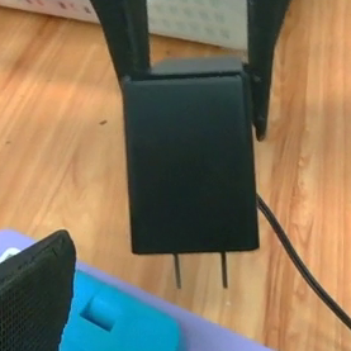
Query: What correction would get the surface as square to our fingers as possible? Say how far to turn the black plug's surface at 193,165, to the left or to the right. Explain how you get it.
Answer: Normal (right, down, forward): x=-0.12, y=0.22, z=-0.97
Fingers: x=0.07, y=-0.77, z=0.63
Result: Turn it 2 degrees right.
